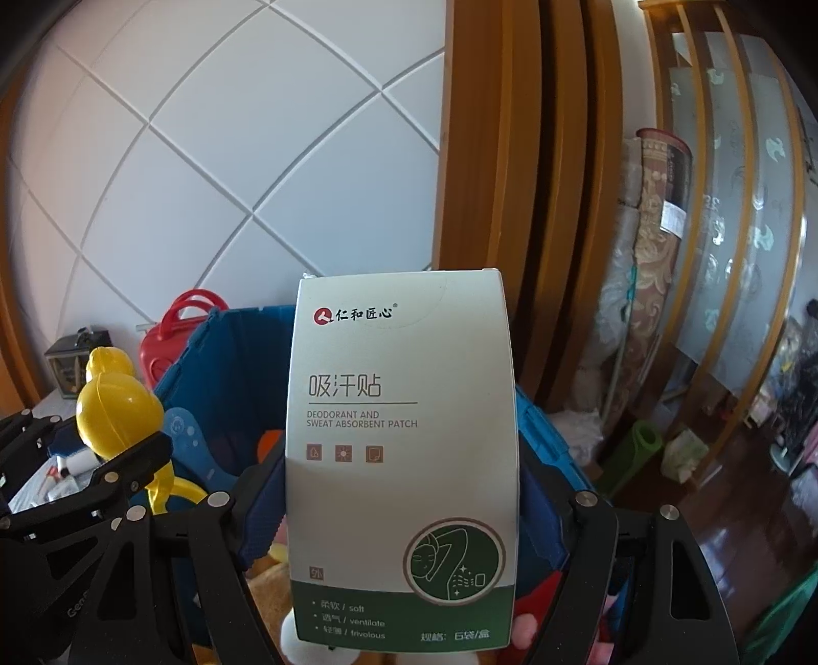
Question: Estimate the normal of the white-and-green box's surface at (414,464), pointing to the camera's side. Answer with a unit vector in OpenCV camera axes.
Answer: x=-0.03, y=-0.37, z=-0.93

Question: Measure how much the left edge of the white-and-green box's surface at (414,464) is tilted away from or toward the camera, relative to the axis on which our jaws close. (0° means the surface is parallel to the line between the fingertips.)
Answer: 3 degrees away from the camera

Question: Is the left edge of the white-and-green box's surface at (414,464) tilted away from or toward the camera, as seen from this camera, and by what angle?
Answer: 1 degree away from the camera

